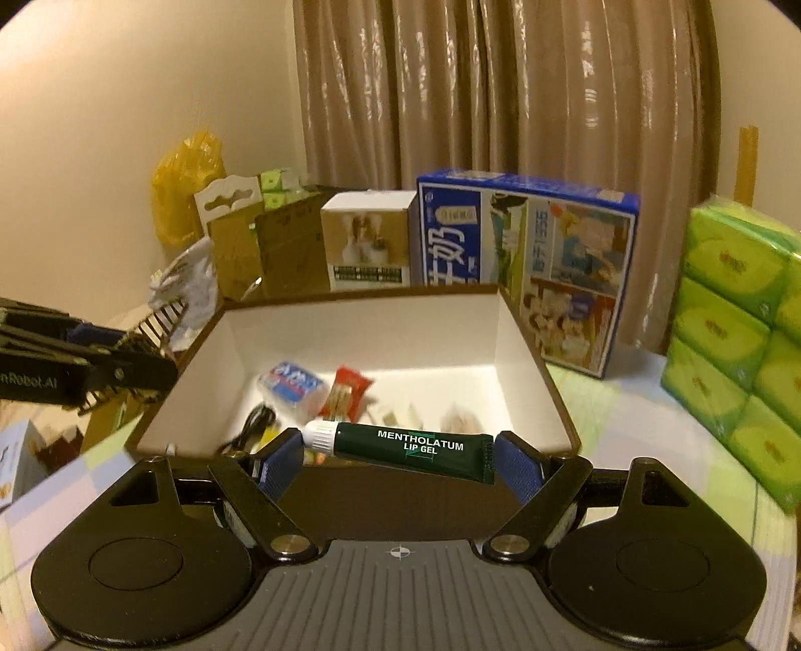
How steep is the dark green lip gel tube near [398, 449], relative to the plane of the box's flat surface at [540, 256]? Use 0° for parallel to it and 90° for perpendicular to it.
30°
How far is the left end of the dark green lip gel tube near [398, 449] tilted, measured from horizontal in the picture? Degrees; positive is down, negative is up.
-8
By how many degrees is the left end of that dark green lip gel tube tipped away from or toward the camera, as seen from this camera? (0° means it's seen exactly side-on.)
0°
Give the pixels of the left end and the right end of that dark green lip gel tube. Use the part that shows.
[301, 433] and [496, 459]
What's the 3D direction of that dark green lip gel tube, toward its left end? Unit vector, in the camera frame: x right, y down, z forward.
(-0.99, -0.13, 0.04)
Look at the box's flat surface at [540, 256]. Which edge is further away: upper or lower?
lower
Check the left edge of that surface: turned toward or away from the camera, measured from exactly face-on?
away
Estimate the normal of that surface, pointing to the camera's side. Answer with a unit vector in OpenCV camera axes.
(-0.59, 0.46, -0.67)
